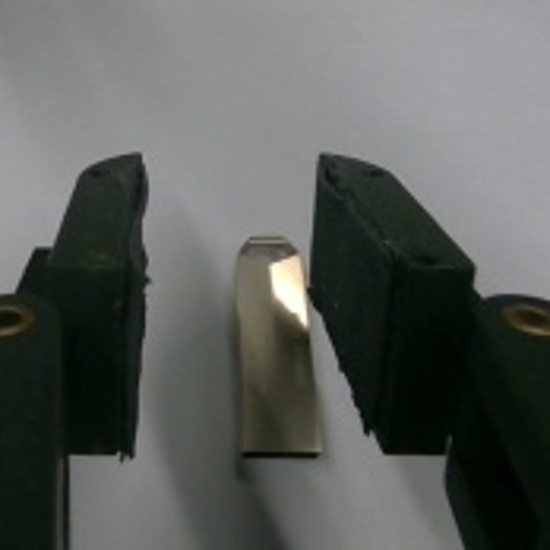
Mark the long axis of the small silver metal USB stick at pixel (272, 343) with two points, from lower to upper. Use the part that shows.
(279, 457) and (265, 237)
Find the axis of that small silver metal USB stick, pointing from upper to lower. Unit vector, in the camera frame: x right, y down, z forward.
(0.05, 0.88, -0.48)
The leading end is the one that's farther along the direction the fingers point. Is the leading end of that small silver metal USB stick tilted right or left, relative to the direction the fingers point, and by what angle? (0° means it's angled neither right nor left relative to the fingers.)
2° right.
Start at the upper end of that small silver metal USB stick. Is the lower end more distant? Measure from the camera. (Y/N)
N
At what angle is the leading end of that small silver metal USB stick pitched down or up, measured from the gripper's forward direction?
35° up.
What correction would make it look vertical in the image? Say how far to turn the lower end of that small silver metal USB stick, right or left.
Turn it 4° left.
